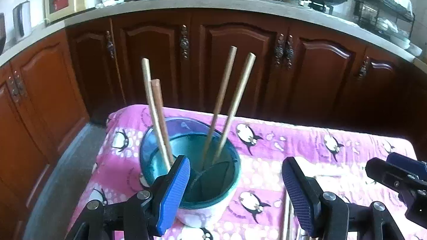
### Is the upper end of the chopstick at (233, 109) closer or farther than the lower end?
Closer.

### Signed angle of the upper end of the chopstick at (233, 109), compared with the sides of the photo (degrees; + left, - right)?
-19

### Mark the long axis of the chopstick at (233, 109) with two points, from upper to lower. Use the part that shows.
(252, 53) and (214, 164)

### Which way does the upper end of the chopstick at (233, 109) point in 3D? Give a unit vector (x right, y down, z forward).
x=0.29, y=-0.91, z=-0.29

